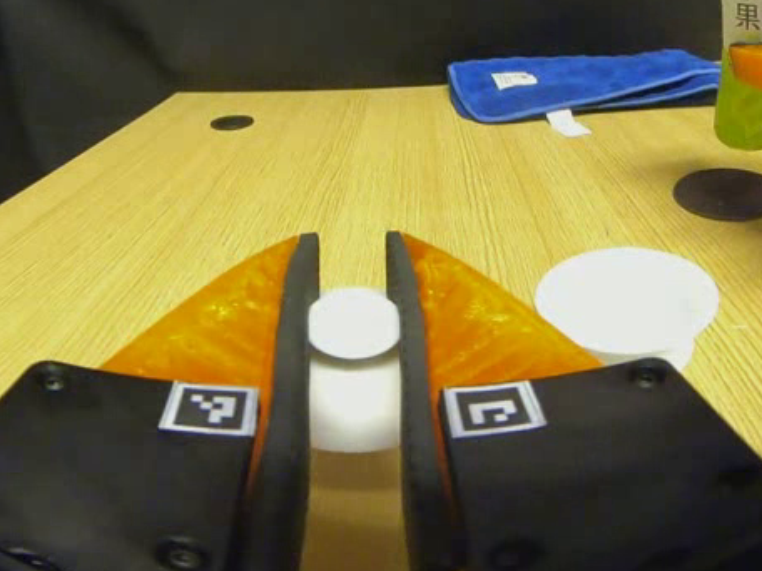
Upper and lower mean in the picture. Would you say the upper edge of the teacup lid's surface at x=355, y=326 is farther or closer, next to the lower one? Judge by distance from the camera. Farther.
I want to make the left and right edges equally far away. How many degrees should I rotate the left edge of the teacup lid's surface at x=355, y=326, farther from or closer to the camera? Turn it 3° closer to the camera.
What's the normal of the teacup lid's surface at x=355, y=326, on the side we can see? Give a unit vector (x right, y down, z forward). (-0.02, -0.69, -0.73)
